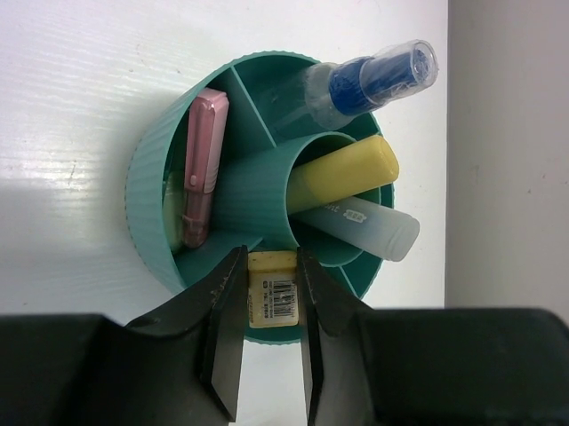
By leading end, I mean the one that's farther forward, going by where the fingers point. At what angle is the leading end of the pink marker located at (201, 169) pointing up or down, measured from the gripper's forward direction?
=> up by 66°
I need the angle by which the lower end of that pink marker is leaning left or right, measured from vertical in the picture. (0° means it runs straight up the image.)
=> left by 7°
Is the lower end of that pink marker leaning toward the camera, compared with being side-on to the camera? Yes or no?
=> no
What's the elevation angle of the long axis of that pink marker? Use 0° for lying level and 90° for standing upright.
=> 28°
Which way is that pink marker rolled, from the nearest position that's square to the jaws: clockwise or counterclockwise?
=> clockwise
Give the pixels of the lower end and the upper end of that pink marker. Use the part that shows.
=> (192, 247) and (211, 88)
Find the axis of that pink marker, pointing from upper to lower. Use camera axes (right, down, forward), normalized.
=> x=-0.21, y=0.88, z=0.43
